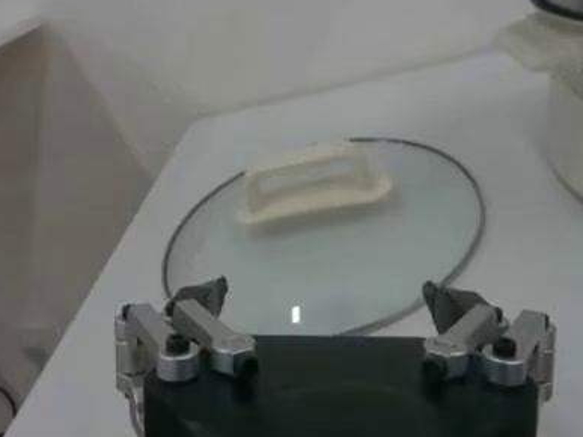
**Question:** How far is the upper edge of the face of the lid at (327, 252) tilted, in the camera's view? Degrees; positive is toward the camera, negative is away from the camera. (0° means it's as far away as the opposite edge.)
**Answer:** -49

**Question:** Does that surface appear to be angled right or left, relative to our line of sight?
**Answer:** Left

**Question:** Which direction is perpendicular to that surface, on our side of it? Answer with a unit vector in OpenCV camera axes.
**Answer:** x=-0.27, y=-0.78, z=-0.57

